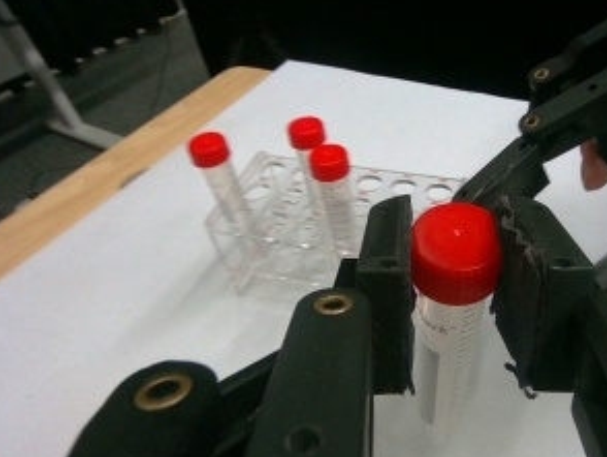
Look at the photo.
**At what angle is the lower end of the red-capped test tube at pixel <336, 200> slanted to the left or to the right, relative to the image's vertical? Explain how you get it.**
Ends: lower <348, 256>; upper <324, 143>
Result: 12° to the right

